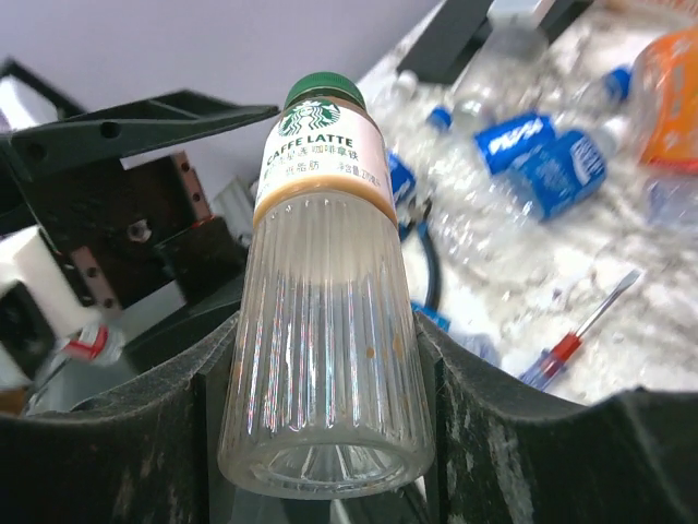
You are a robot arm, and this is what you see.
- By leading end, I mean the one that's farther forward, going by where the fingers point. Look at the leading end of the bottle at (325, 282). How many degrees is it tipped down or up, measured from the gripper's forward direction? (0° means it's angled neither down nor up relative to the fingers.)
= up by 3°
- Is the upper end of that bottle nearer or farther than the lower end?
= farther
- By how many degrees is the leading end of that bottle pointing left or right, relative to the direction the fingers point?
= left by 2°
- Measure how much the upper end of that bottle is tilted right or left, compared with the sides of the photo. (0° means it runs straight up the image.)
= left by 1°
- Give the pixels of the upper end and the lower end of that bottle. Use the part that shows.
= (323, 73) and (328, 498)
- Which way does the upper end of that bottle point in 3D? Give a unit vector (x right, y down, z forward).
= [-0.04, -0.79, 0.62]
